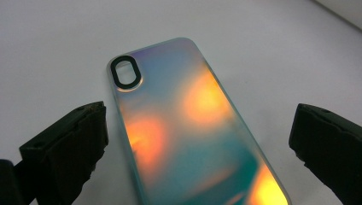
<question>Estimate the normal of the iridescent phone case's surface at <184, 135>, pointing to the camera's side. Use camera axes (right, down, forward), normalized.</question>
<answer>(0.03, -0.47, -0.88)</answer>
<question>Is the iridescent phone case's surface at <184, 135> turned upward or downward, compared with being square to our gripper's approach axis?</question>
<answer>upward</answer>
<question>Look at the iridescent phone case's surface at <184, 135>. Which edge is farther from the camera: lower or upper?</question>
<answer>the upper edge</answer>
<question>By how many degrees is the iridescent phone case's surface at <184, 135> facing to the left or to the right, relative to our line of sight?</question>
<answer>3 degrees to the right</answer>
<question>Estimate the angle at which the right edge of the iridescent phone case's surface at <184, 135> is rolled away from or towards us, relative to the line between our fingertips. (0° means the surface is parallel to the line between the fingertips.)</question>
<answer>2 degrees away from us</answer>
